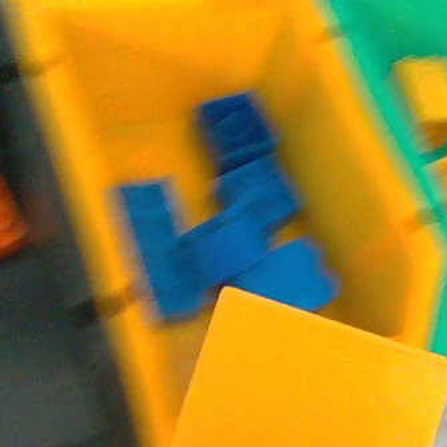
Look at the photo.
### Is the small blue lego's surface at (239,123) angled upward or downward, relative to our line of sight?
Upward.

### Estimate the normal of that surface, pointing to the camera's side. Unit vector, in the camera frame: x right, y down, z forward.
(0.08, -0.30, -0.95)

